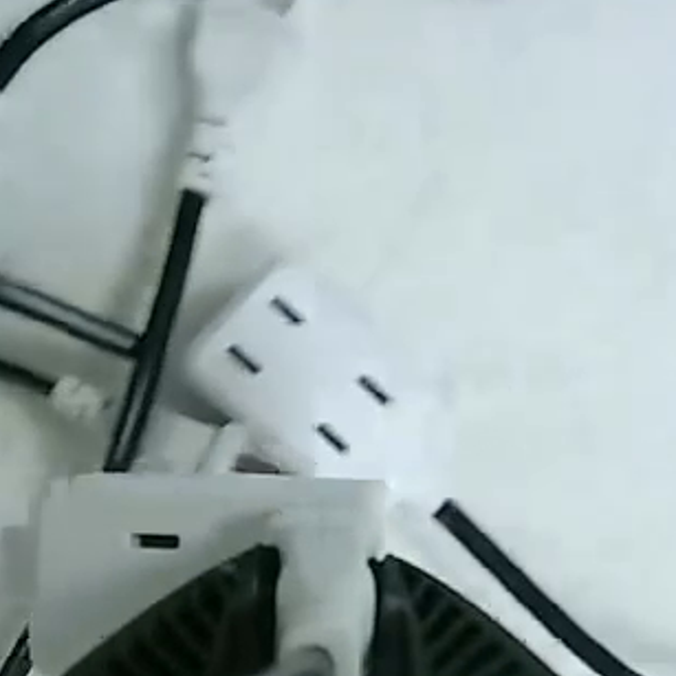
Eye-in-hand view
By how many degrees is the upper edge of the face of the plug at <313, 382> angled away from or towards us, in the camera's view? Away from us by 9 degrees
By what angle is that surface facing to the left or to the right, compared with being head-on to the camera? To the right by 9 degrees
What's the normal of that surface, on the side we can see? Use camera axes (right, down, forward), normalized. (0.18, -0.20, -0.96)
